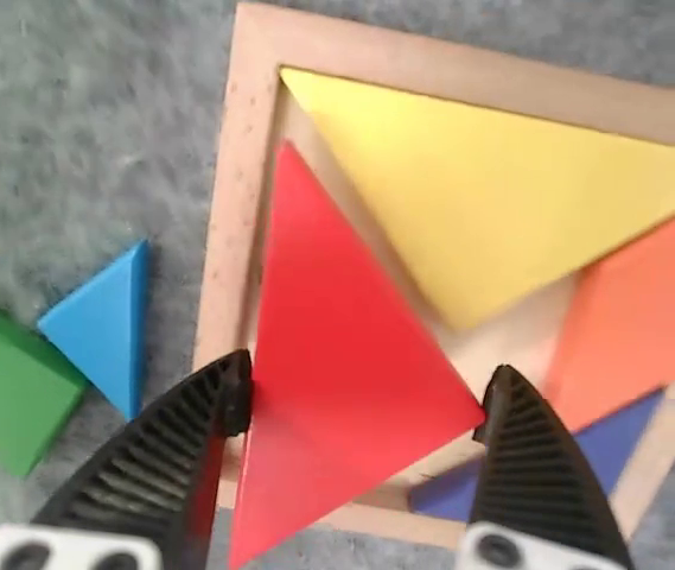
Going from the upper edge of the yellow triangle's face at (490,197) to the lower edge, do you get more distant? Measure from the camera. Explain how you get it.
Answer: Normal (right, down, forward): (-0.01, 0.36, -0.93)
Result: Yes.
